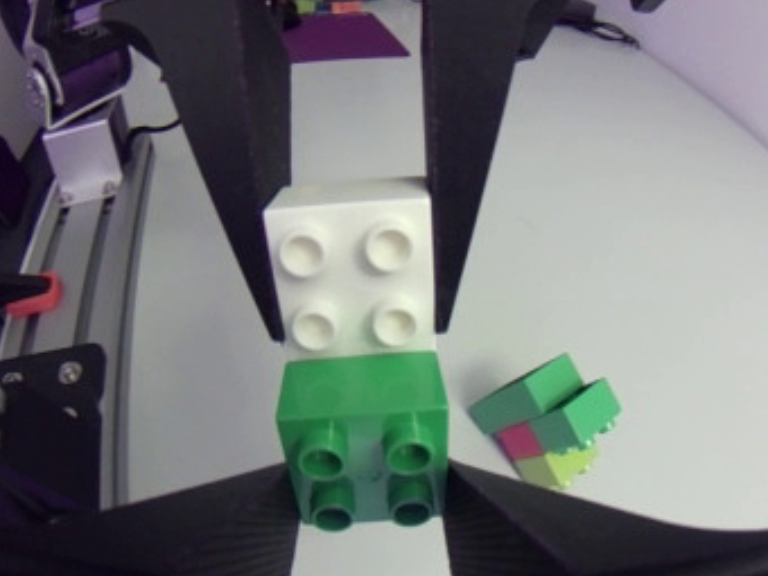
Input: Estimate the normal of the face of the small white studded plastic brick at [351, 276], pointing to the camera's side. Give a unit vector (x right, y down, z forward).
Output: x=-0.02, y=0.31, z=-0.95
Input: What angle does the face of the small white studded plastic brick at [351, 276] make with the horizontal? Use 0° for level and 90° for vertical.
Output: 62 degrees
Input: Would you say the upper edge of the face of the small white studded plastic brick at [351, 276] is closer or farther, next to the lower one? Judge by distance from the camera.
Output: Closer
